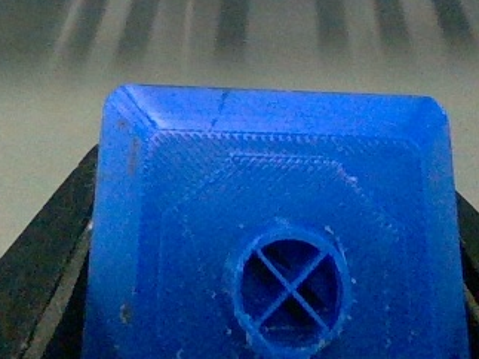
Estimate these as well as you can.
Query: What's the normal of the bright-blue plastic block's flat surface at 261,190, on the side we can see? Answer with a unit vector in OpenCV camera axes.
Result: (0.08, 0.14, -0.99)
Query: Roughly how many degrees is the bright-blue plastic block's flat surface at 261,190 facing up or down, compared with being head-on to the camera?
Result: 9° down
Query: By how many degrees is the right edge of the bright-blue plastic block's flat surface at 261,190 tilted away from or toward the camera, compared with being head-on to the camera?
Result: 7° away
